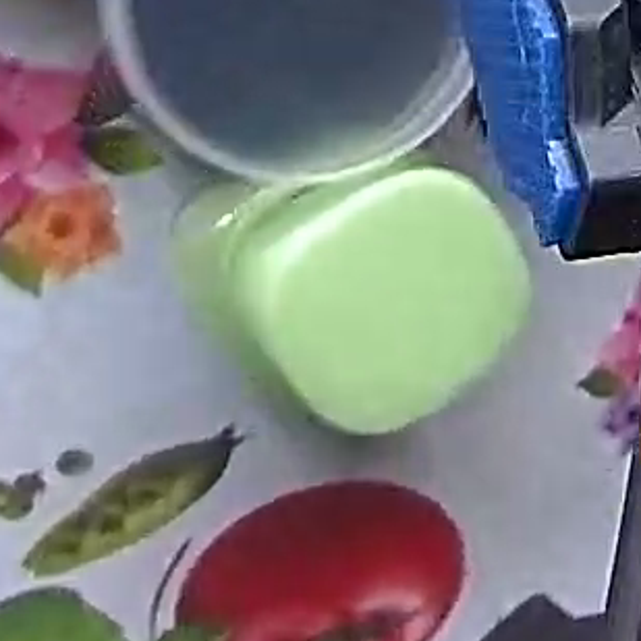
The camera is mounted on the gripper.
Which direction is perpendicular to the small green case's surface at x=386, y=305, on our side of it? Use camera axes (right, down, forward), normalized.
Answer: (0.34, 0.27, -0.90)
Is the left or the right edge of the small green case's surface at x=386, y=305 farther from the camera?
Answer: right
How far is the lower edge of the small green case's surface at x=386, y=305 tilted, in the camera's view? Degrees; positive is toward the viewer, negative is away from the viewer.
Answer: -16
